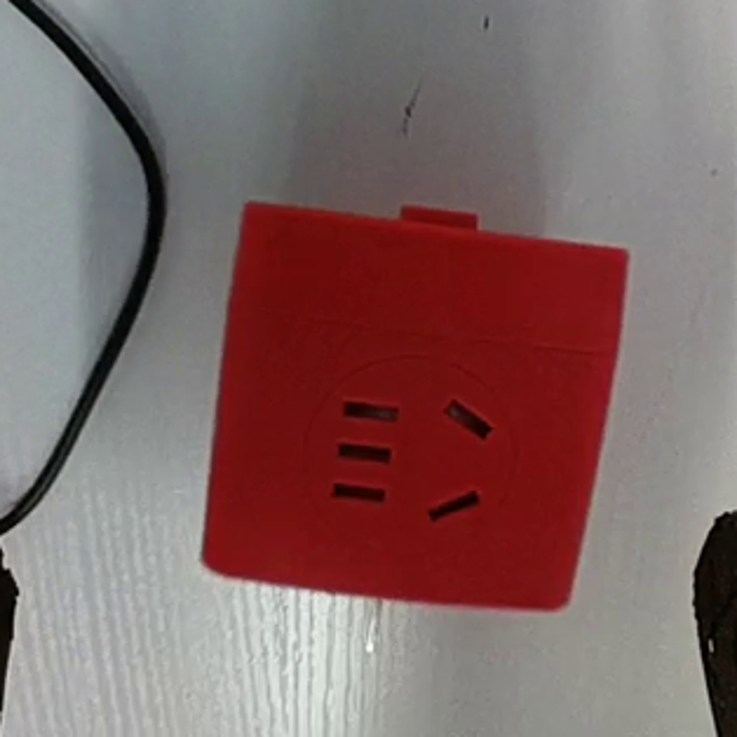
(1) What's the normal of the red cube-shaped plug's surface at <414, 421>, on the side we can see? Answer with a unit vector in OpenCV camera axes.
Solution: [-0.01, 0.18, -0.98]
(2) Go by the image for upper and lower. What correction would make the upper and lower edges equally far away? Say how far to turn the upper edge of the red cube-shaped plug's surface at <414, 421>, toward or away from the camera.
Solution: Turn it 14 degrees away from the camera.
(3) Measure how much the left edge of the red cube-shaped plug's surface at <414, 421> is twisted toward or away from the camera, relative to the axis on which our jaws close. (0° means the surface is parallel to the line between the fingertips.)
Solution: 1 degree away.
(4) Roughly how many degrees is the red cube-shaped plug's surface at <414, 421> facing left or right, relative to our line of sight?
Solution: 3 degrees right.
